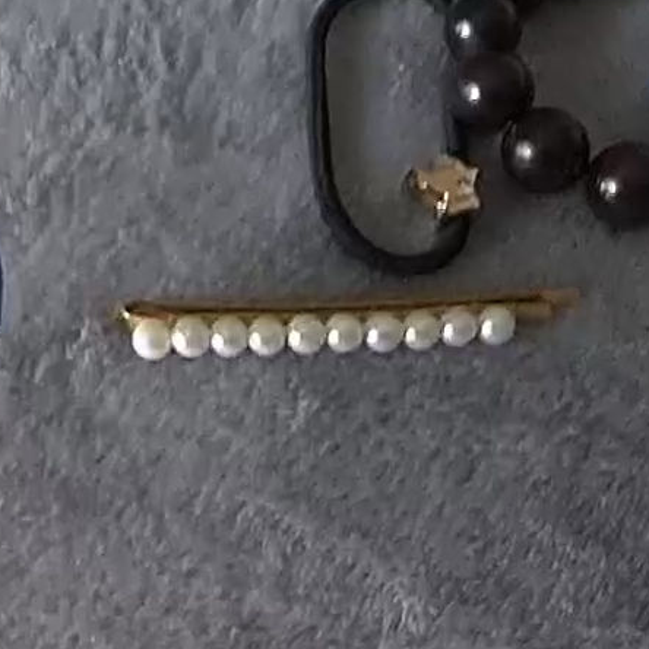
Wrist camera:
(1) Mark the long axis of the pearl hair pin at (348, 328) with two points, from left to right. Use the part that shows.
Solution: (119, 331) and (577, 309)
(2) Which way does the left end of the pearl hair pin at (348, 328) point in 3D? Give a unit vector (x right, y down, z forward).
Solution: (-1.00, 0.05, -0.02)
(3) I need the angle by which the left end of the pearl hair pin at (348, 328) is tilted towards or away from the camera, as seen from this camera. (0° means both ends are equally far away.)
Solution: 3° towards
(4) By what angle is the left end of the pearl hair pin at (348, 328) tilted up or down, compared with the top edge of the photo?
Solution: 3° down
